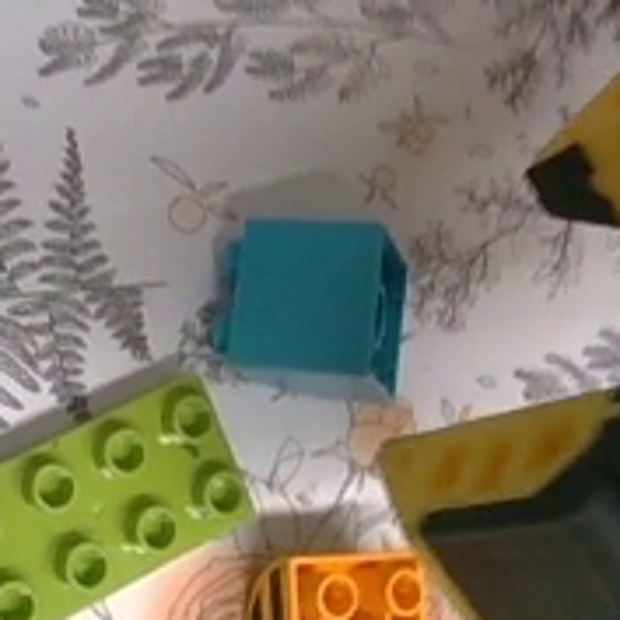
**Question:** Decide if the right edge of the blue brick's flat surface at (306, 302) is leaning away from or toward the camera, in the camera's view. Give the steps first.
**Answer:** Normal (right, down, forward): [-0.25, -0.25, -0.93]
Result: Toward

